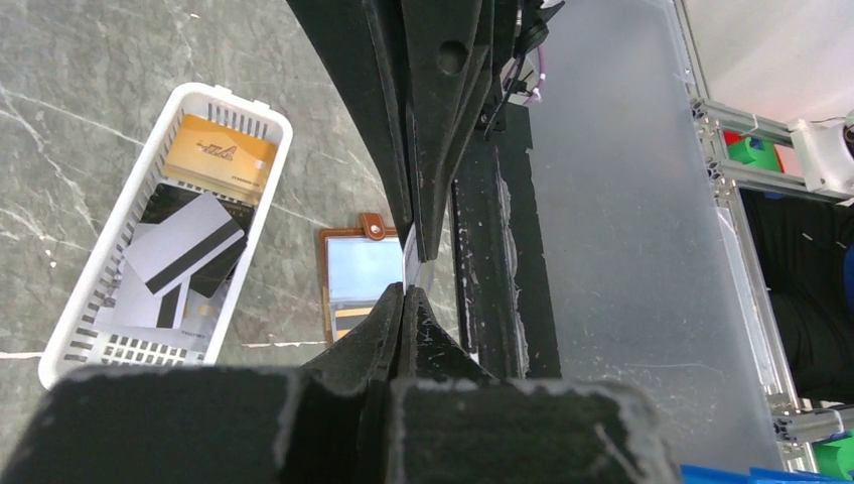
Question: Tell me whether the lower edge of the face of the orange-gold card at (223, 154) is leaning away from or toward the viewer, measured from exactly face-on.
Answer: toward the viewer

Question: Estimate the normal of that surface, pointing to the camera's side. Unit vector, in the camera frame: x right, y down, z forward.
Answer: [0.42, -0.26, -0.87]

